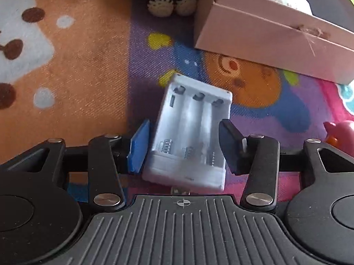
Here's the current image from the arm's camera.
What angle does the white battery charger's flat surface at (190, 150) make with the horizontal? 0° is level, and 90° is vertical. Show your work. Normal (right, down, forward): (0.21, -0.52, -0.83)
Up: (0.25, -0.42, -0.87)
Result: 7 deg
